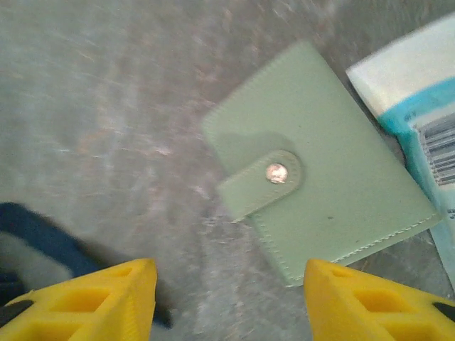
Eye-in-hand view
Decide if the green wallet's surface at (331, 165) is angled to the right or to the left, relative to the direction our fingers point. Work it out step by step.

Normal (right, down, forward): x=-0.41, y=-0.11, z=-0.90
Fingers: x=0.01, y=-0.44, z=0.90
Result: Left.

